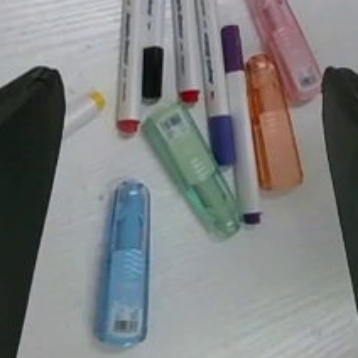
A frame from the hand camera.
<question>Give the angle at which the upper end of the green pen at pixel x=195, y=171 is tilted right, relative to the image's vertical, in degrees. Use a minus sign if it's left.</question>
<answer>-31</answer>
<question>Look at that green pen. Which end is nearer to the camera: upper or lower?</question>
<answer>Upper.</answer>
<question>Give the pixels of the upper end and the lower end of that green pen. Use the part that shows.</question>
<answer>x=159, y=110 and x=233, y=234</answer>
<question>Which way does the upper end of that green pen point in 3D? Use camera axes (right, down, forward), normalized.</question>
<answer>(-0.50, -0.81, -0.29)</answer>
